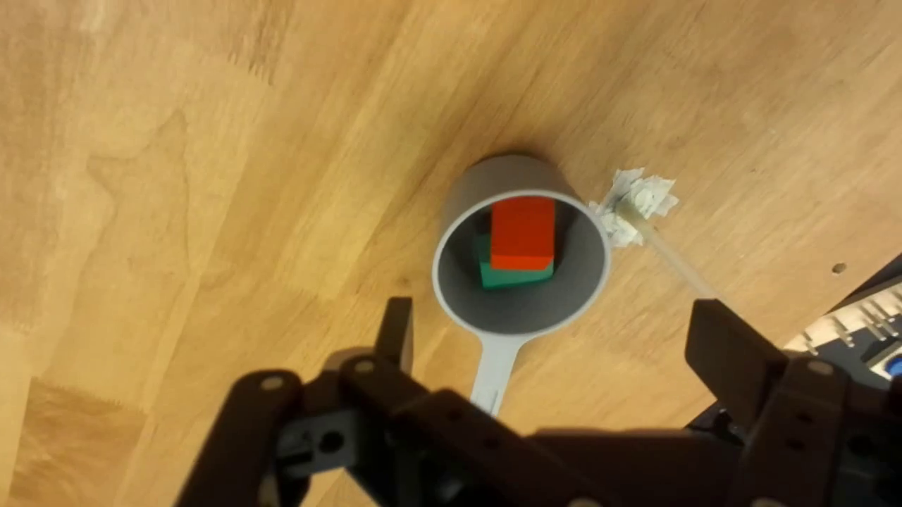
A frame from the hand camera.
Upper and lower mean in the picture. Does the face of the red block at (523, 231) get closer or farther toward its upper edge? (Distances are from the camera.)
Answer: farther
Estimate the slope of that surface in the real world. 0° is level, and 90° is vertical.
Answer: 51 degrees
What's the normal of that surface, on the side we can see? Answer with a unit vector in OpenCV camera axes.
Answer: x=-0.08, y=-0.29, z=-0.95
